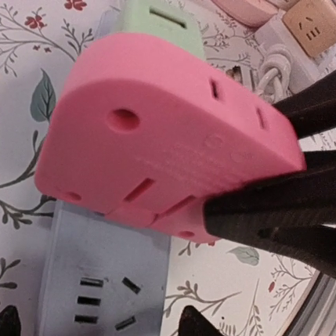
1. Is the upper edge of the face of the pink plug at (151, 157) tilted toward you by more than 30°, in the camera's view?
yes
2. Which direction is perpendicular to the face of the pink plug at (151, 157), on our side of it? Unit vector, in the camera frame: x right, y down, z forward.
[-0.03, 0.81, -0.58]
